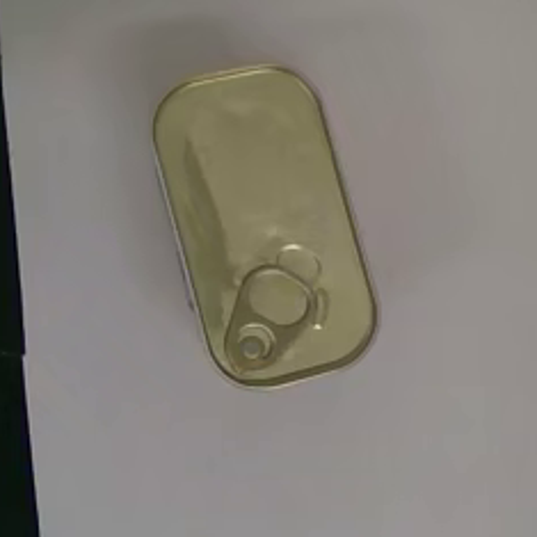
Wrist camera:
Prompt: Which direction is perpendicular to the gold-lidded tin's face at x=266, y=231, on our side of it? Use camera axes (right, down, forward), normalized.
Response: x=0.12, y=-0.08, z=-0.99

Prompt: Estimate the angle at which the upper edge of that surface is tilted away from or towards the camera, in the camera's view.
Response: away by 7°

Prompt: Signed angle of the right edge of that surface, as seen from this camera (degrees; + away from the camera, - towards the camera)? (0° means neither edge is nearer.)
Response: 7

